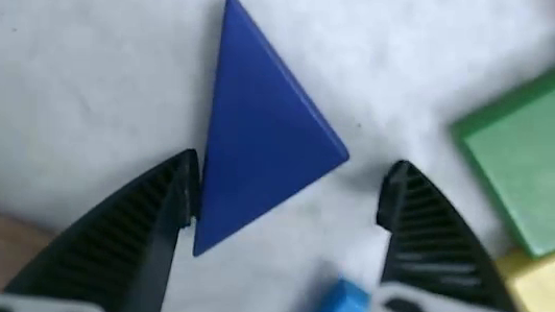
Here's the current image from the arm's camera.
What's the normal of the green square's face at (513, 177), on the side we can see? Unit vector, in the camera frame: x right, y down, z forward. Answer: x=0.04, y=0.32, z=-0.95
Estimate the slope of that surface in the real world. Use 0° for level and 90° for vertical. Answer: 5 degrees
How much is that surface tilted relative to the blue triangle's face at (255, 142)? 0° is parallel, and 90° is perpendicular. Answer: 7 degrees
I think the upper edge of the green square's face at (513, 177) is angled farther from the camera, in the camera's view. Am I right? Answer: No
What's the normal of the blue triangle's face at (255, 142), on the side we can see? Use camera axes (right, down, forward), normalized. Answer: x=-0.08, y=0.34, z=-0.94
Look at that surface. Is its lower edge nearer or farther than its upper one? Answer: Farther
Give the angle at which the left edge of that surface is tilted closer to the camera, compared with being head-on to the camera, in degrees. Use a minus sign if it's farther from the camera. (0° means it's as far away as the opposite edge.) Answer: -8
